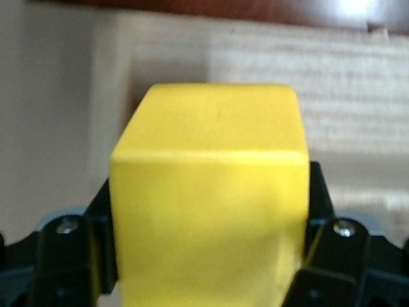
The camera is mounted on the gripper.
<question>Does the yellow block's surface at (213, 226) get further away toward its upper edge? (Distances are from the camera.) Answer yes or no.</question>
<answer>no</answer>
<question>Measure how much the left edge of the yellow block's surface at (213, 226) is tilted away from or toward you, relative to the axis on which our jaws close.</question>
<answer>1 deg toward me</answer>
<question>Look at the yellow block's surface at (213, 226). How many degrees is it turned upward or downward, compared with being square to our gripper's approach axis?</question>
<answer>5 deg downward</answer>
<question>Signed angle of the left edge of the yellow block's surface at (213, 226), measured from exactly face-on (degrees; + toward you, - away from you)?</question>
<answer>-3</answer>
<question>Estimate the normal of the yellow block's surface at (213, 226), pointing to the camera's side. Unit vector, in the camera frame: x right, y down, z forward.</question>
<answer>(-0.07, 0.46, -0.88)</answer>
